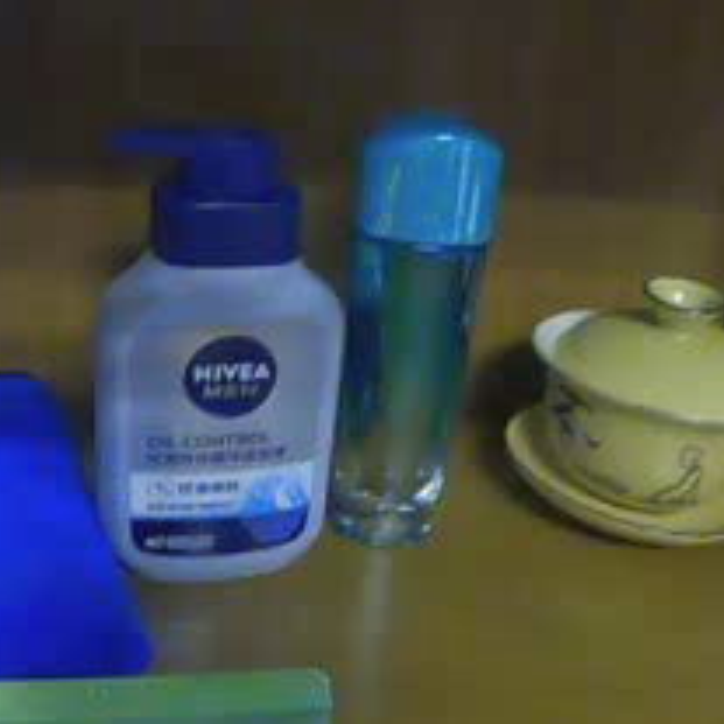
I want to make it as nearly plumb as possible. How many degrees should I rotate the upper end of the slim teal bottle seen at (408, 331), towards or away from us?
Turn it away from us by 2 degrees.

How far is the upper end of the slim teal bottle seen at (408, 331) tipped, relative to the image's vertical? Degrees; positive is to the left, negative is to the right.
-8

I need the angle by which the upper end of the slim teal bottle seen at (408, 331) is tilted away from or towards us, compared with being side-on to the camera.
Towards by 27 degrees.

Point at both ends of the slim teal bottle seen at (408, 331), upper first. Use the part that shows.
(433, 119) and (376, 544)

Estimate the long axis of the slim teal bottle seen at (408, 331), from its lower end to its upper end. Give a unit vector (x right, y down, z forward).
[0.10, -0.88, -0.47]

